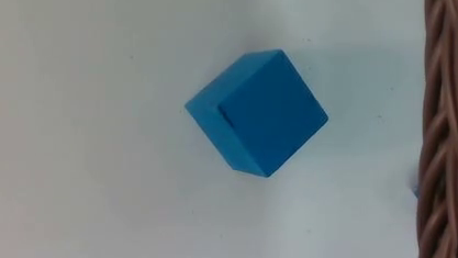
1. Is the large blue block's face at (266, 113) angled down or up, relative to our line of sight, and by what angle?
down by 1°
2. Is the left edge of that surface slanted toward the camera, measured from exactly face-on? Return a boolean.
true
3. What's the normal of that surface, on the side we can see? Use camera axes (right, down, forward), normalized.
(0.37, 0.03, -0.93)
